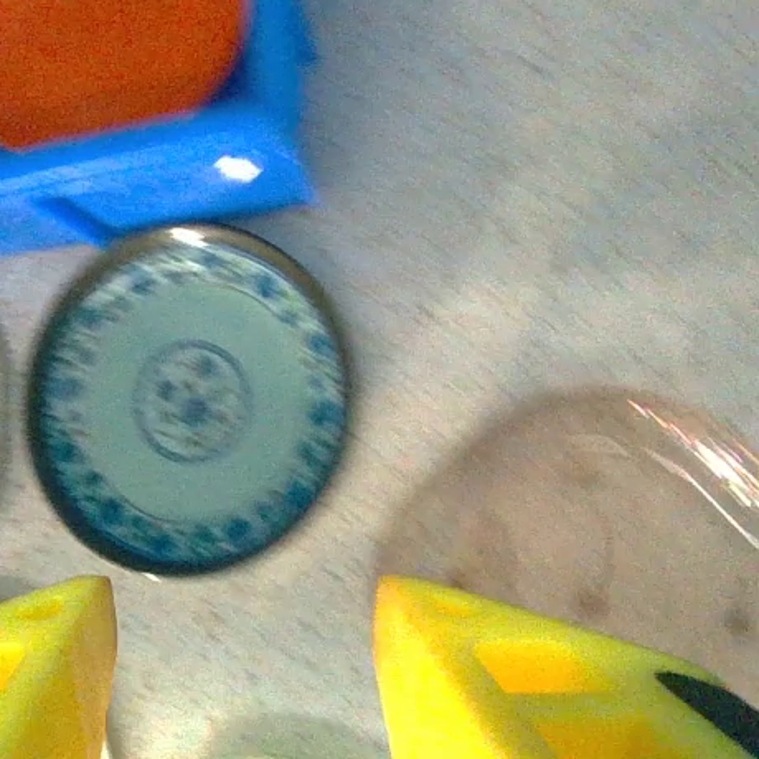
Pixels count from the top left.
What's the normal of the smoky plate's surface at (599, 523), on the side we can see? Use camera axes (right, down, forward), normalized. [-0.09, -0.11, -0.99]
